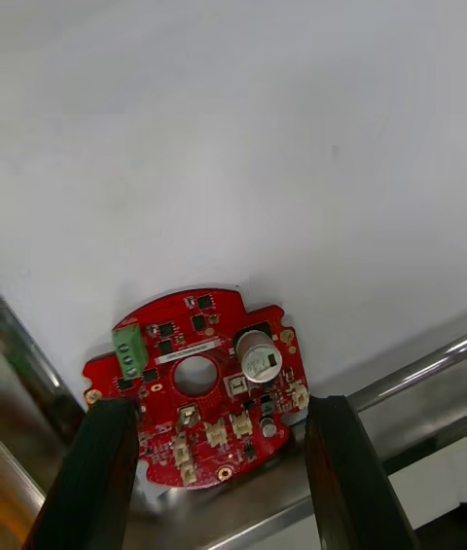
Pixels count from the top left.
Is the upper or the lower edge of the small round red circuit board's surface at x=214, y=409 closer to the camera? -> Upper
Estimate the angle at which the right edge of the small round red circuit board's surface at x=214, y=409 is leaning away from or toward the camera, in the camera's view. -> Away by 6 deg
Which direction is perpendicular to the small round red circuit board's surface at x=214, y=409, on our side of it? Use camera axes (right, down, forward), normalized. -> [0.14, 0.24, -0.96]
